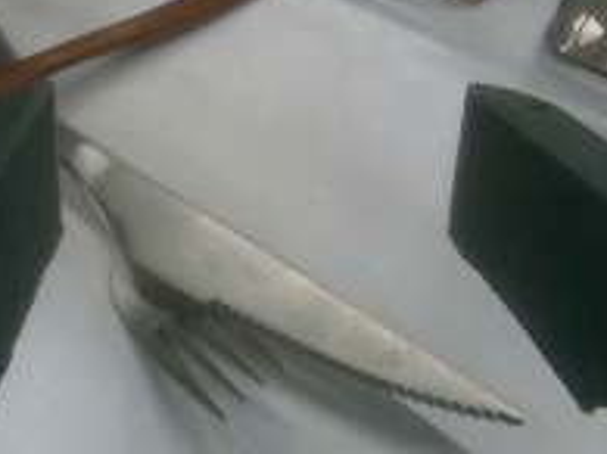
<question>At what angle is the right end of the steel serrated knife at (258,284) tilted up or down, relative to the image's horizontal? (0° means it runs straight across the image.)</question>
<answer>down by 32°</answer>
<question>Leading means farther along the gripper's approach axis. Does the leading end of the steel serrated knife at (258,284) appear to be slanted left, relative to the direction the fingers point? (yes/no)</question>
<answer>yes</answer>
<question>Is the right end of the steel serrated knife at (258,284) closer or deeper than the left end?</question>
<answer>closer</answer>
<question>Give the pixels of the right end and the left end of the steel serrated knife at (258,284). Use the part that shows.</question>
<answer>(512,440) and (43,152)</answer>
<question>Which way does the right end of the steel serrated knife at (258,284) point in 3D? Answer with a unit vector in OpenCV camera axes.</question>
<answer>x=0.85, y=0.46, z=-0.25</answer>
